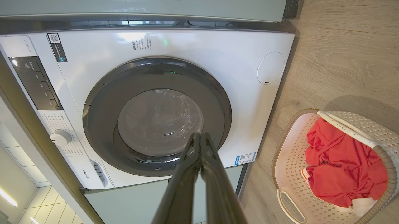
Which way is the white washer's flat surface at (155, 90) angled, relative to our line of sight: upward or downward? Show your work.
Normal (right, down, forward): x=0.23, y=0.50, z=-0.84
Result: down
